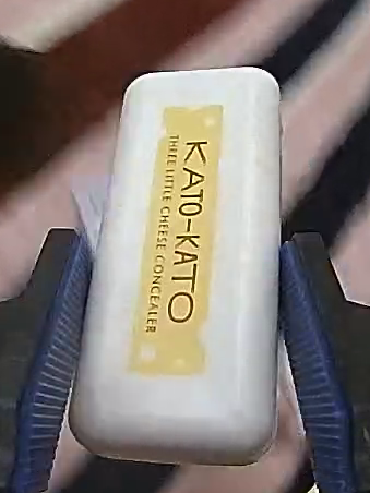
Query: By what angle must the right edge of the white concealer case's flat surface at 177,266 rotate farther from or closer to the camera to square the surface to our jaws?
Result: Turn it 9 degrees farther from the camera.
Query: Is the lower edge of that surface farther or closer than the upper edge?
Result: Closer.
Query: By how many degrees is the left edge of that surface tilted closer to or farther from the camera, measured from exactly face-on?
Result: 9 degrees farther.
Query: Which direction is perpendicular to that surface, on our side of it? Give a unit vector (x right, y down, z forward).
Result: (-0.13, -0.37, -0.92)
